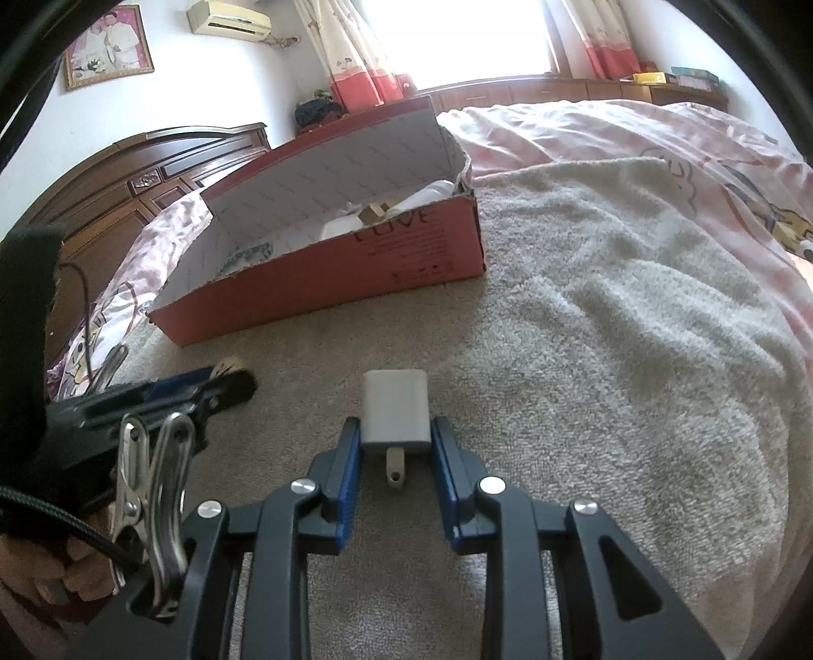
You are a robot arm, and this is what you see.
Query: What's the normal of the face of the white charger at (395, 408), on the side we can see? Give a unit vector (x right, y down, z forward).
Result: (-0.14, -0.55, -0.82)
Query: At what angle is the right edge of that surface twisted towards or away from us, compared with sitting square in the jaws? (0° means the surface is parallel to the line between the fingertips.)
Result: 10° towards.
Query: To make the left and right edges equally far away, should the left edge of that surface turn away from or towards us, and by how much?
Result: Turn it 10° towards us.
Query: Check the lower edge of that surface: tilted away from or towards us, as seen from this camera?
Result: Towards.
